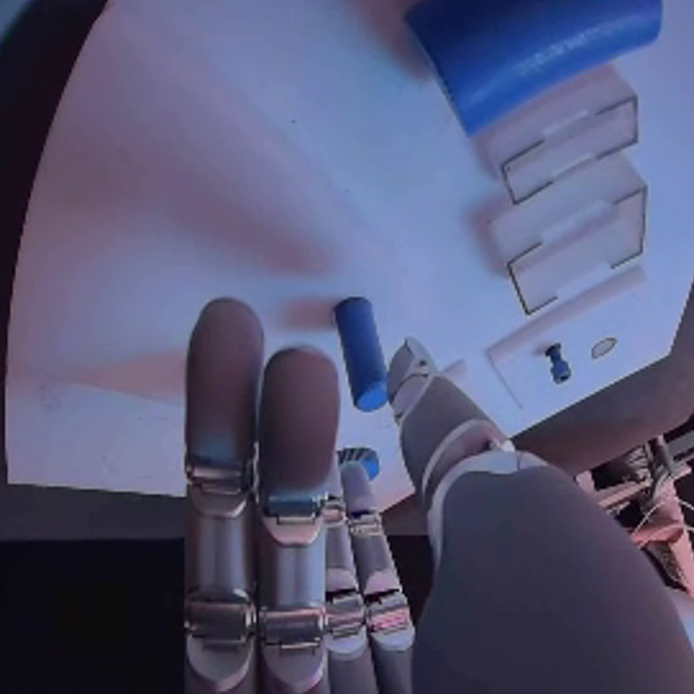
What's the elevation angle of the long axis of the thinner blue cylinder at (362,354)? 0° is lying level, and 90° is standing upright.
83°

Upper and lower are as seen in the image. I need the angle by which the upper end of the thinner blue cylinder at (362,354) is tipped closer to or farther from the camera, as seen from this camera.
42° farther

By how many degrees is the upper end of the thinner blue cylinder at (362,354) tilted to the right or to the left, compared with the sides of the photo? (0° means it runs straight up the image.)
11° left

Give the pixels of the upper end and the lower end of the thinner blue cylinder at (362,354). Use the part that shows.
(351,297) and (373,410)

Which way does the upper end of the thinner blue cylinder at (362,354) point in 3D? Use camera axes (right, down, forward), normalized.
[-0.15, -0.71, 0.68]

